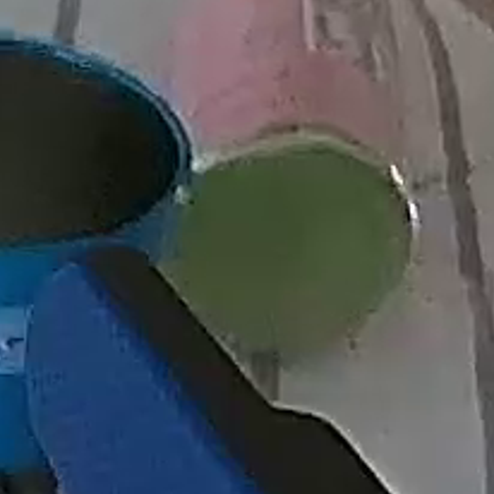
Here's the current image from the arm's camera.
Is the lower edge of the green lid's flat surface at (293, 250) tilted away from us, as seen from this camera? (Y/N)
Y
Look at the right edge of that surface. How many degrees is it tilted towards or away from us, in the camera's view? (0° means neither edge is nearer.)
4° away from us
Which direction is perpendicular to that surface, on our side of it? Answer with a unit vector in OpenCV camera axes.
(0.03, 0.62, -0.78)
